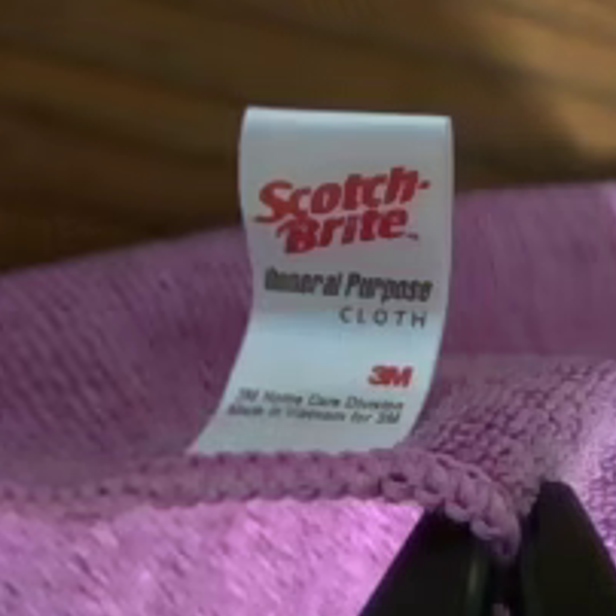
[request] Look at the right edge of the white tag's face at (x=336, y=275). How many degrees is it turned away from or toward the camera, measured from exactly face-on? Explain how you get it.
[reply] Normal (right, down, forward): x=0.30, y=0.01, z=-0.95
Result: 19° away.
